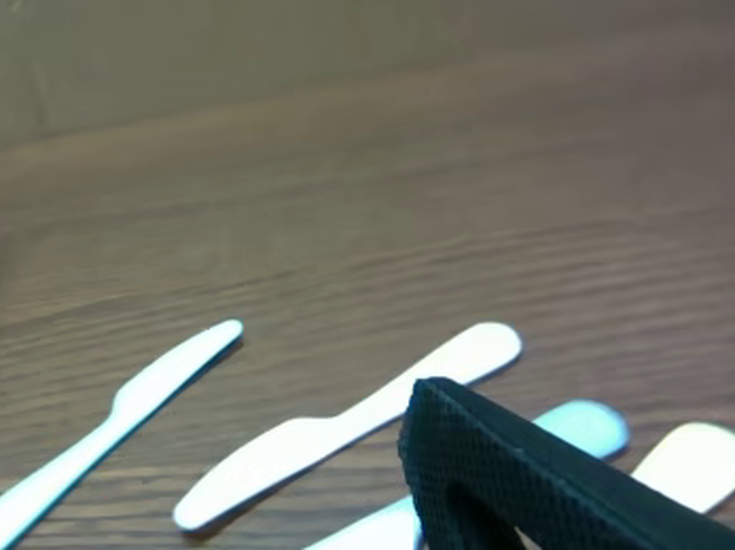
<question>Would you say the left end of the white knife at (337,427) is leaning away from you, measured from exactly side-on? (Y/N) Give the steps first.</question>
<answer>Ends: left (172,515); right (513,331)
Axis, right to left (right, down, forward): [-0.76, 0.41, -0.50]
Result: N</answer>
